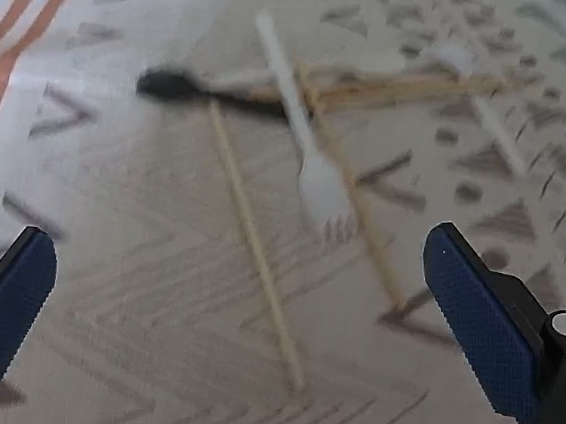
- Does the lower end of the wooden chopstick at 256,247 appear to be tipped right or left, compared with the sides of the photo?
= Right
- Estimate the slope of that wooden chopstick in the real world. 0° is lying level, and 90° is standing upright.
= 0°
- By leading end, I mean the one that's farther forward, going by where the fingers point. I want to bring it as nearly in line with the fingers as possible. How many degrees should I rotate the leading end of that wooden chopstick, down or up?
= Turn it 26° down
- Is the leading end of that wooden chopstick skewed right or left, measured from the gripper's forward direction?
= Left
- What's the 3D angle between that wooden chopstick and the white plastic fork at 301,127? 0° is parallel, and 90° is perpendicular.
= 7°
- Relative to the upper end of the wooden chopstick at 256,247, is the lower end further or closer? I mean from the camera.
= Closer
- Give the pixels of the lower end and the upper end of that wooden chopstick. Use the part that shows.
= 303,391 and 210,100
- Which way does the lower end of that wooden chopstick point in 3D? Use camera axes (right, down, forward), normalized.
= [0.30, 0.80, -0.53]
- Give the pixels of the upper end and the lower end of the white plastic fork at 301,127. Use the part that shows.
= 260,12 and 340,243
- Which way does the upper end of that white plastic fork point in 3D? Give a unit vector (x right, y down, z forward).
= [-0.23, -0.86, 0.46]
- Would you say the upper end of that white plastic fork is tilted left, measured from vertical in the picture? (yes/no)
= Yes
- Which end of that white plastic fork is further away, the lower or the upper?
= The upper end
